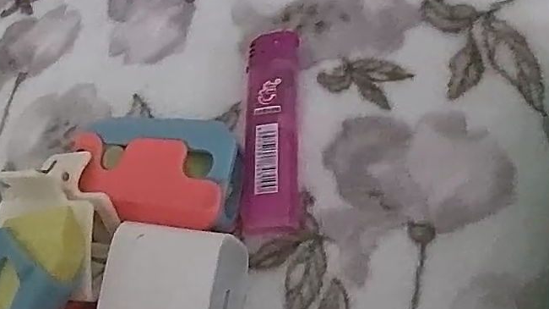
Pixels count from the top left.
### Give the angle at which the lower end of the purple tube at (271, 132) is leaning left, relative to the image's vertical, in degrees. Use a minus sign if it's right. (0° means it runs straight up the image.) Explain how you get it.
Ends: lower (275, 235); upper (271, 30)
Result: -1

